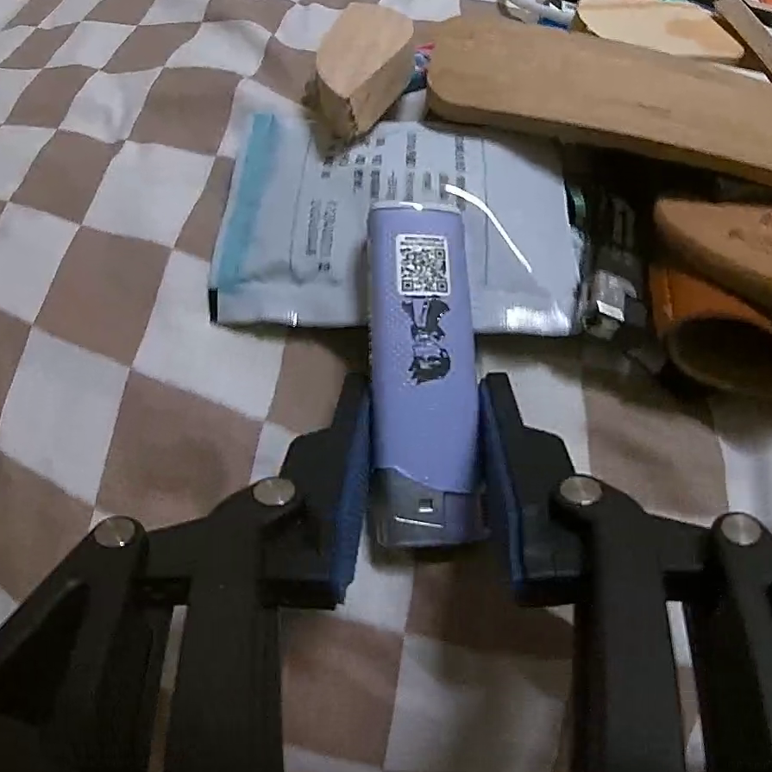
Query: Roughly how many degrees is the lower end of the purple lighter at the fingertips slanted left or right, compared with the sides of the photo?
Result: 0°
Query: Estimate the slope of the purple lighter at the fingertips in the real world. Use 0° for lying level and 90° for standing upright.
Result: 9°
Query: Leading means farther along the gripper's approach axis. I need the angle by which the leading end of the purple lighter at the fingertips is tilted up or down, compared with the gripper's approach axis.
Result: 51° up
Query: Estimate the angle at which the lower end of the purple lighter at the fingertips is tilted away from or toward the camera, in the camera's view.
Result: 12° toward the camera
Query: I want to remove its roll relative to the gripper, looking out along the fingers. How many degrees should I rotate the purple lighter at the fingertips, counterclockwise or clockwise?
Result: 0°
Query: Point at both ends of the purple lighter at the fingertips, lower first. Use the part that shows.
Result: column 424, row 547 and column 423, row 201
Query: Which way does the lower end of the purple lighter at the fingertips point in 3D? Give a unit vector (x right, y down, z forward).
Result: x=-0.02, y=0.99, z=-0.17
